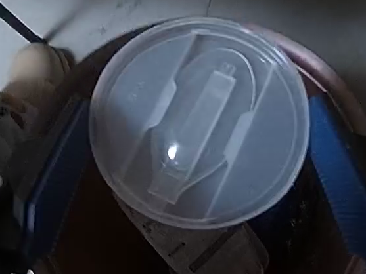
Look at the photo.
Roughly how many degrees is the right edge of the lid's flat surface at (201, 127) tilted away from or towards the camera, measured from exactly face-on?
2° away.
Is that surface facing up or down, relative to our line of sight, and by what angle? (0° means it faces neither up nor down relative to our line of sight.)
12° up.
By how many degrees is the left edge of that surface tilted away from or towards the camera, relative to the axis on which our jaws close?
2° towards.
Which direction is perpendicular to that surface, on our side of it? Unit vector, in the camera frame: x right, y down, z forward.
[0.00, -0.19, -0.98]
